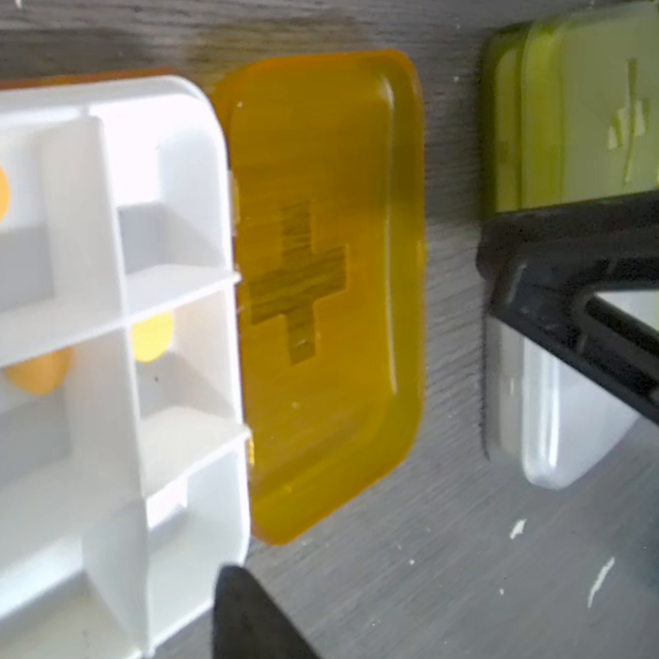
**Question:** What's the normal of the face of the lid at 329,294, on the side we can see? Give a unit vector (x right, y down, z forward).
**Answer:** (0.85, 0.16, -0.50)

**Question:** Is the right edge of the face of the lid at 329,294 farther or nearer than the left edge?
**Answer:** Farther

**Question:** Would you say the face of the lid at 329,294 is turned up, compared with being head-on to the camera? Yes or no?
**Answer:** No

